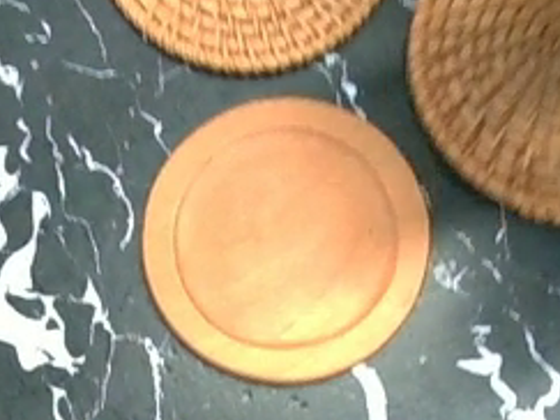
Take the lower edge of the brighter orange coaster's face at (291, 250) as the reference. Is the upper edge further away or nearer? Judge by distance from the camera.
further away
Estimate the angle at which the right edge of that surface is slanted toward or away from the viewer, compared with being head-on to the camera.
away by 2 degrees
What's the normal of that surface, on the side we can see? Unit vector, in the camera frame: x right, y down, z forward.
(0.02, -0.22, -0.97)
